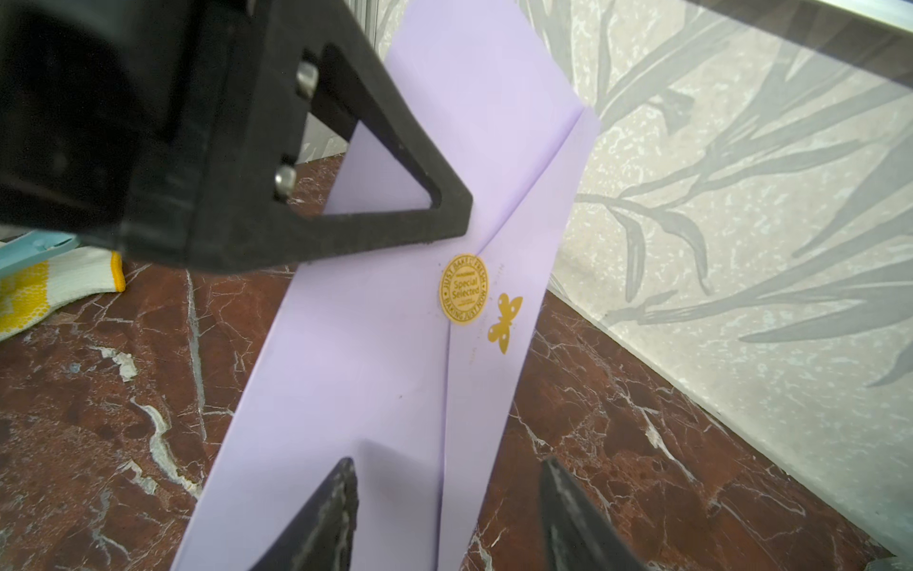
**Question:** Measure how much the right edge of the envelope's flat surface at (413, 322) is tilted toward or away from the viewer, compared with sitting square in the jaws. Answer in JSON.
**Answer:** {"direction": "away", "degrees": 35}

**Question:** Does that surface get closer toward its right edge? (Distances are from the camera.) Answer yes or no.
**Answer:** No.

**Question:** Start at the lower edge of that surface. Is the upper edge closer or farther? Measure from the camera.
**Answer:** Closer.

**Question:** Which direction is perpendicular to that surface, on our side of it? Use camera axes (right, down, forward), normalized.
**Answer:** x=0.59, y=0.08, z=-0.80

